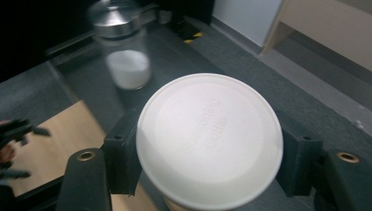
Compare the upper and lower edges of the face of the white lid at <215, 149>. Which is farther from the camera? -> upper
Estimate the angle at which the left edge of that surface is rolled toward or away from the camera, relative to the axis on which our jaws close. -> 3 degrees away
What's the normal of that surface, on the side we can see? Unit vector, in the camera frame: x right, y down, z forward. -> x=-0.04, y=-0.56, z=-0.83
